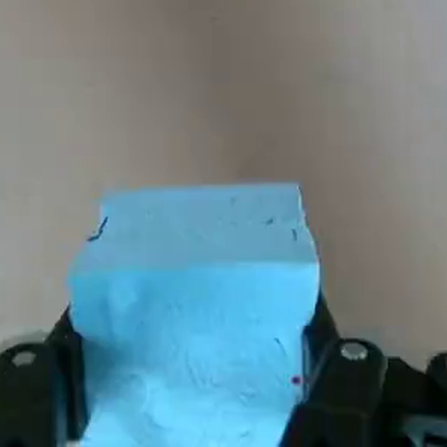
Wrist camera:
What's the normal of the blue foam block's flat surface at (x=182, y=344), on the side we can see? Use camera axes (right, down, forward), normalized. [-0.05, 0.31, -0.95]
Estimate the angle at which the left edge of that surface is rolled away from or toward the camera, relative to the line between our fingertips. 1 degree away.
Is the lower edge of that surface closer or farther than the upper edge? Farther.
